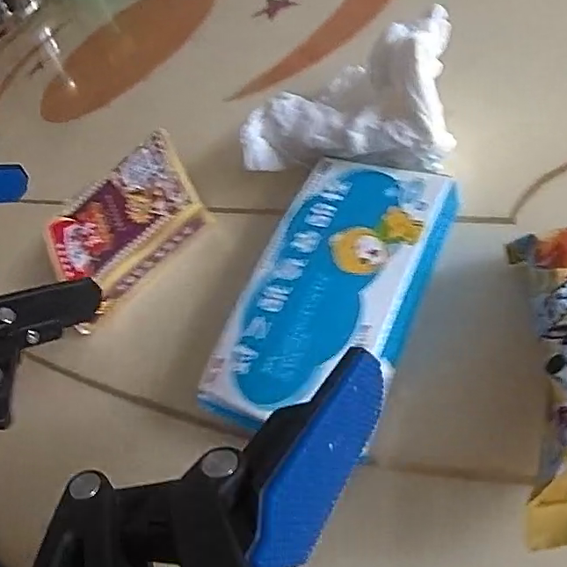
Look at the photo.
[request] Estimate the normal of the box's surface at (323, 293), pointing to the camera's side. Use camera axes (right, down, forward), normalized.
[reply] [-0.41, -0.52, -0.75]
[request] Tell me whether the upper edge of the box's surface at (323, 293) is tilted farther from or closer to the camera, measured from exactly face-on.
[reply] Farther
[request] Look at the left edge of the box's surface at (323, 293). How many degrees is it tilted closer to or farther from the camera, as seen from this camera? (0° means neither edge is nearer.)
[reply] 24° farther
